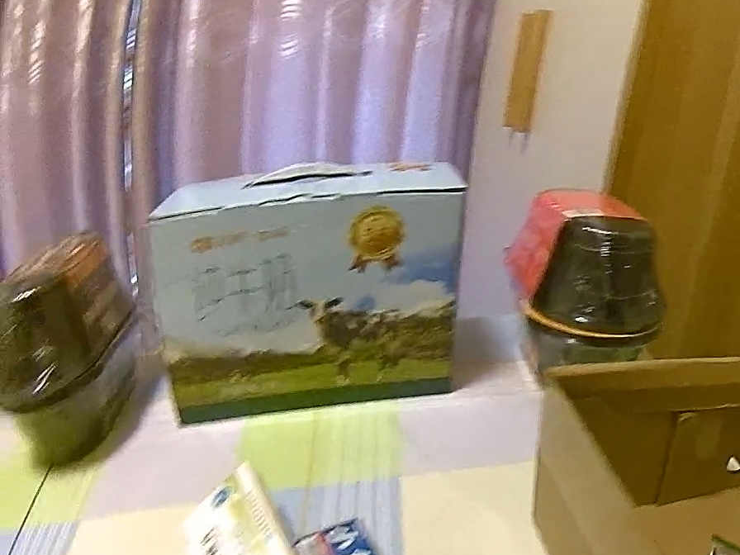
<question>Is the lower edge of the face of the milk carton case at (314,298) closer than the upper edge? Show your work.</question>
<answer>Normal (right, down, forward): x=0.03, y=0.35, z=-0.94
Result: no</answer>
